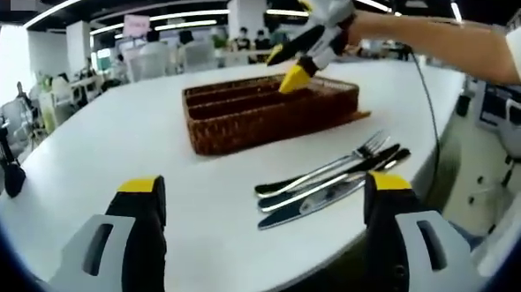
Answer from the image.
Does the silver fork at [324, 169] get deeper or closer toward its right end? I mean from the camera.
Deeper.
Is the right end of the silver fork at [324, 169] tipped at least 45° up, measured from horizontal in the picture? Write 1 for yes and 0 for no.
0
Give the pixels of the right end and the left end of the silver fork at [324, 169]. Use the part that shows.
[389, 136] and [256, 194]
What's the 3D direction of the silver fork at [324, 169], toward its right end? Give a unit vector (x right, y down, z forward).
(0.93, -0.23, 0.28)
